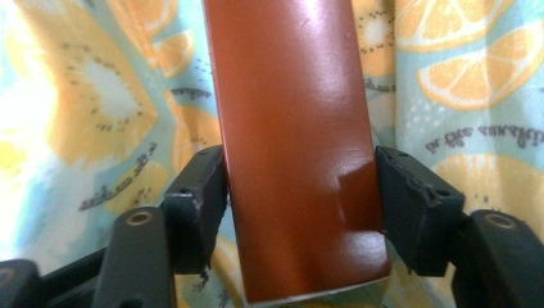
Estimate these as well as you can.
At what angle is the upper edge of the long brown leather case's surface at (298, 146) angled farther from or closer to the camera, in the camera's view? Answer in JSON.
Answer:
{"direction": "farther", "degrees": 4}
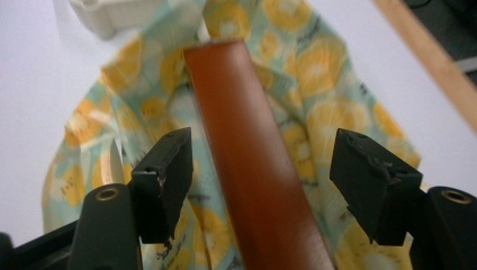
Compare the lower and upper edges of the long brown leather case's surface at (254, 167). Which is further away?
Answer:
The upper edge
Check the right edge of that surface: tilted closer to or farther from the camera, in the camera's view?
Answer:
Farther
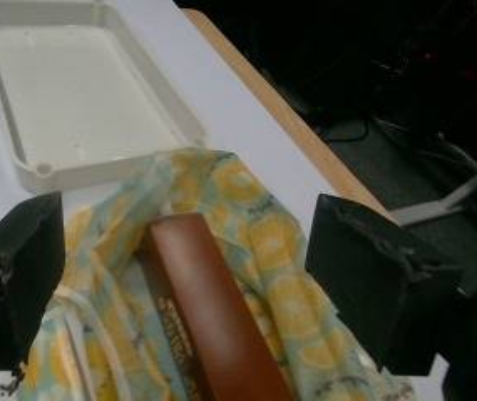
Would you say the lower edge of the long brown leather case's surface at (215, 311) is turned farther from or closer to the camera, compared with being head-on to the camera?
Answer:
Closer
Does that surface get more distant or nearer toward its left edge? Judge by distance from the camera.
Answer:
Nearer
